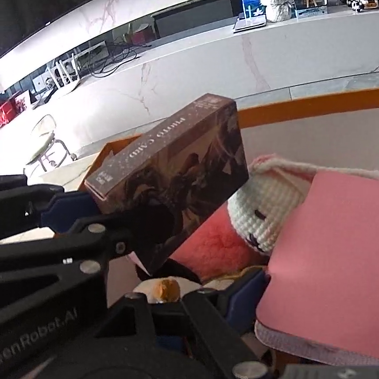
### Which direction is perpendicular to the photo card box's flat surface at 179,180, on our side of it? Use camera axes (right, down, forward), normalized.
(0.63, 0.26, -0.73)

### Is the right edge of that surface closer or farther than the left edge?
farther

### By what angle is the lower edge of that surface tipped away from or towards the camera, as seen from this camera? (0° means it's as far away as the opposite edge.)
18° away from the camera

